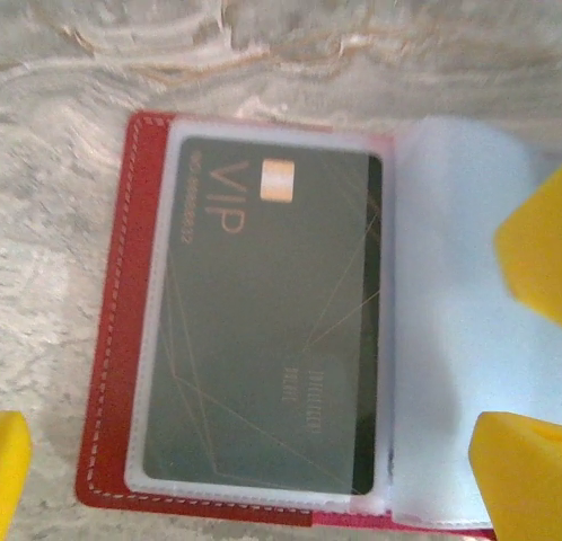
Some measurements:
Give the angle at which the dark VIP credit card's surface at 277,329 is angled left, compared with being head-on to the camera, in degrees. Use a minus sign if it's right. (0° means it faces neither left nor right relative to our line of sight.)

-6

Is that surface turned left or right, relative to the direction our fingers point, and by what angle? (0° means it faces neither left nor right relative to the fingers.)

4 deg right

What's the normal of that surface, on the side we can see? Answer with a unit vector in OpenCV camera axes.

x=0.12, y=-0.20, z=-0.97

